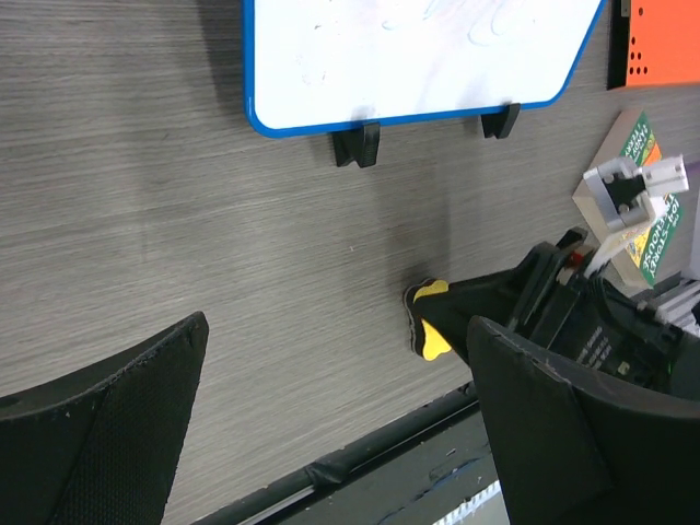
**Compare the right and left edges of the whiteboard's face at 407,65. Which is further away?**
The right edge

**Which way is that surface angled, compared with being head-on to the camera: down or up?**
Down

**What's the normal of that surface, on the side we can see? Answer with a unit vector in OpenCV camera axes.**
(0.52, 0.58, -0.63)

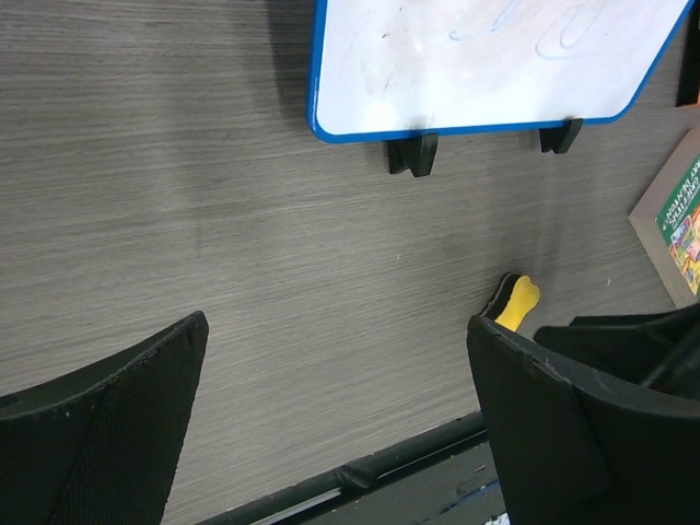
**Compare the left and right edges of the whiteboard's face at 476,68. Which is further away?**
The right edge

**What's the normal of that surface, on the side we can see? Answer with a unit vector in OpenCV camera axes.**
(0.42, 0.62, -0.66)

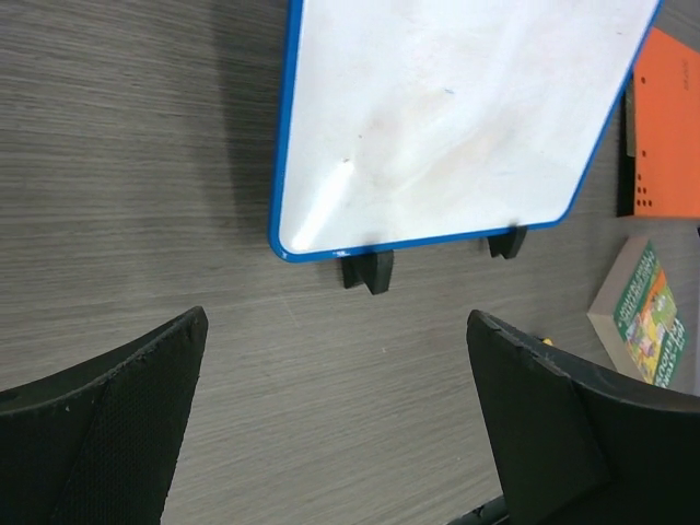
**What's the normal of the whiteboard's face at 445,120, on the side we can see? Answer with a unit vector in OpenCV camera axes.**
(0.50, 0.48, -0.72)

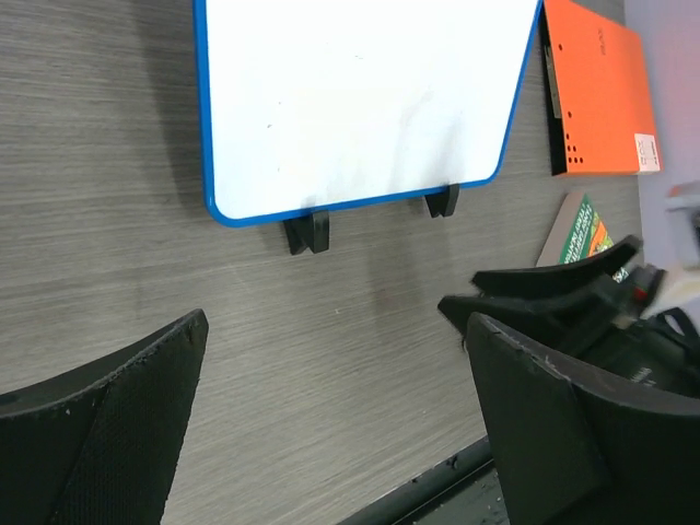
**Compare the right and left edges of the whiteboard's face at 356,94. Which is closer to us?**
The left edge

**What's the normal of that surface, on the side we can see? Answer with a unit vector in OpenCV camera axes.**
(0.58, 0.41, -0.70)

